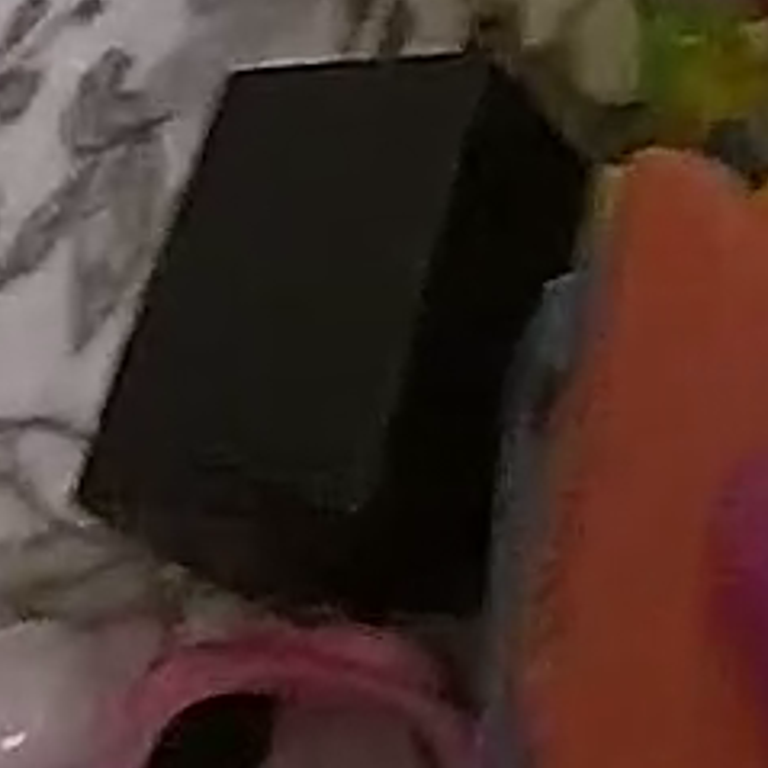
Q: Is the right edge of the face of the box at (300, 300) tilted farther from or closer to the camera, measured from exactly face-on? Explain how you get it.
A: Normal (right, down, forward): x=-0.52, y=-0.41, z=-0.75
Result: closer to the camera
